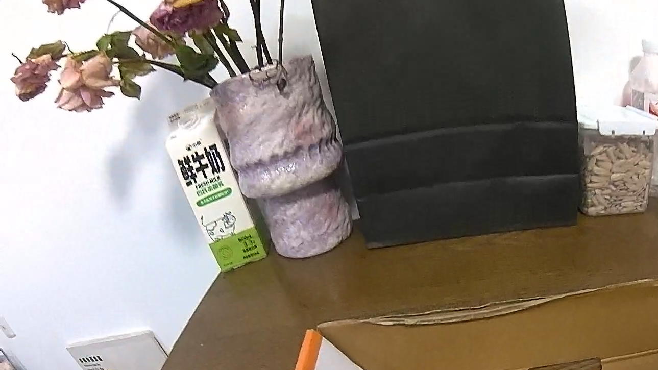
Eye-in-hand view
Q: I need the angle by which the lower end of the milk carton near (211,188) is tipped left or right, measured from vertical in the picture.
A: Right by 23 degrees.
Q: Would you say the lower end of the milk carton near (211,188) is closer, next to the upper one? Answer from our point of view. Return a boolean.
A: False
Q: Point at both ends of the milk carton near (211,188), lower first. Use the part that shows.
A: (246,266) and (180,110)
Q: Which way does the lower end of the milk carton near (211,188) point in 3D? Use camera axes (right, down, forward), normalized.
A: [0.31, 0.92, 0.26]
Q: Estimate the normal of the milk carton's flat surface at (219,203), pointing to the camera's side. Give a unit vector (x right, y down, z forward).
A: [0.03, 0.27, -0.96]
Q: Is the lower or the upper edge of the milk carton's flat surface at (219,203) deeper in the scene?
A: The lower edge.
